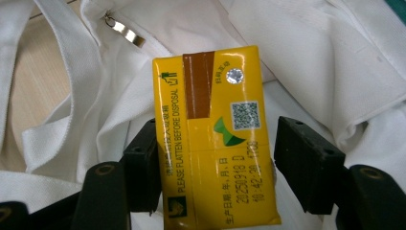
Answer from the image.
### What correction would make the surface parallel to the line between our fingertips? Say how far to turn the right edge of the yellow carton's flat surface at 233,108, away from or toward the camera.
turn it 4° away from the camera

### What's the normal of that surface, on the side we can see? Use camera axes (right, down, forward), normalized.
[-0.07, -0.11, -0.99]

